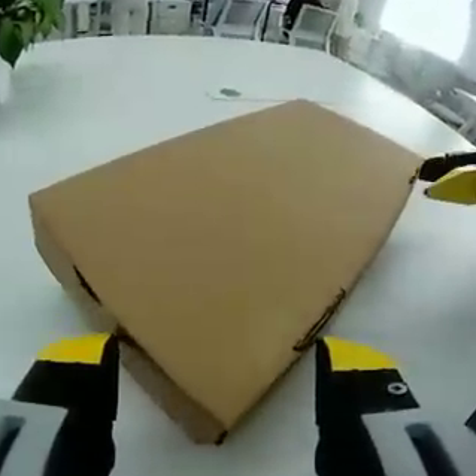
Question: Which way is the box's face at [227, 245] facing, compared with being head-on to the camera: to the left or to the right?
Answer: To the right.

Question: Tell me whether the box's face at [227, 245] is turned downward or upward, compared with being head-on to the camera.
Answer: Upward.

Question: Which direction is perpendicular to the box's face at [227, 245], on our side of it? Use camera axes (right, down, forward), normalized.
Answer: x=0.16, y=-0.69, z=-0.70

